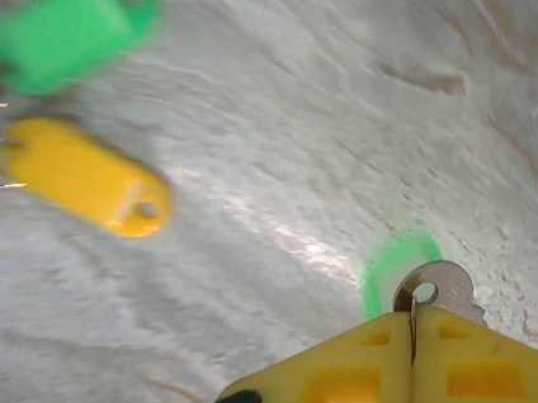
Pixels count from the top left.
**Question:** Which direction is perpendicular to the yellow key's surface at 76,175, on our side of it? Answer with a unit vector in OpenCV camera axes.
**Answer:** [-0.20, 0.25, -0.95]

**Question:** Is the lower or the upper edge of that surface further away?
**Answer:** the lower edge

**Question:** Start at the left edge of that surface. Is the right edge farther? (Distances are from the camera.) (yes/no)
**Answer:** no

